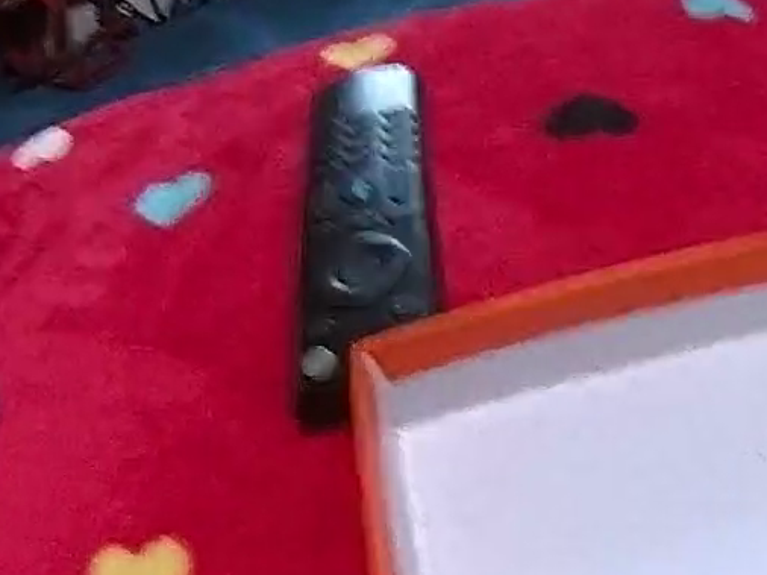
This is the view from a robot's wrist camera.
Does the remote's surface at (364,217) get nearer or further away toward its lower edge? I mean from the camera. nearer
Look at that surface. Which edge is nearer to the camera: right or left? right
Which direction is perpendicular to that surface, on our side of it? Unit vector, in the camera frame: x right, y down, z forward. [-0.22, -0.74, -0.63]
